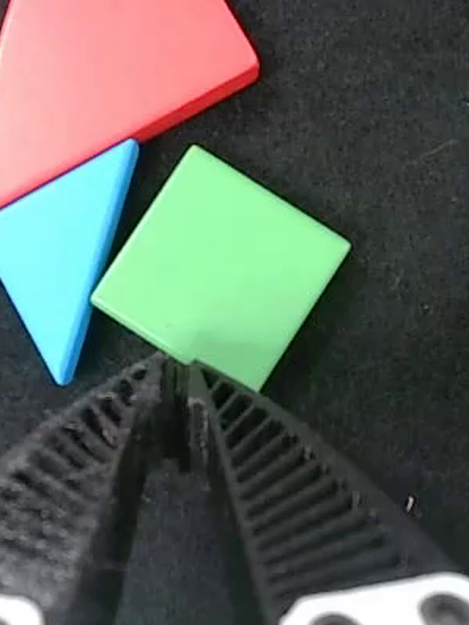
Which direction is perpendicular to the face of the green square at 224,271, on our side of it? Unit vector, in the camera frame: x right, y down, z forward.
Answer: (-0.01, -0.05, -1.00)
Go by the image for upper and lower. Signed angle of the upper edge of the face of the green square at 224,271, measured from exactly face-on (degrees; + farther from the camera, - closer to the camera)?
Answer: 6
